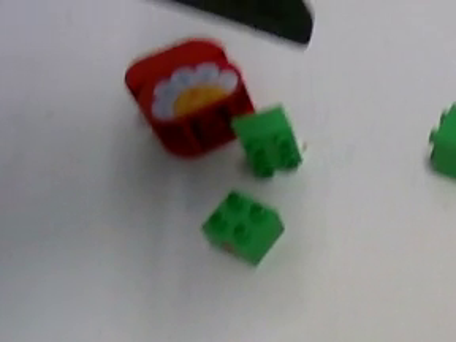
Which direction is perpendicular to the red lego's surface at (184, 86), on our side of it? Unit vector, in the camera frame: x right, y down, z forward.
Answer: (-0.31, -0.63, -0.71)
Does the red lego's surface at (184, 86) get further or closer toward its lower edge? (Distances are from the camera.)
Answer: closer
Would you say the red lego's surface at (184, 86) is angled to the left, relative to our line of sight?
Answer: yep
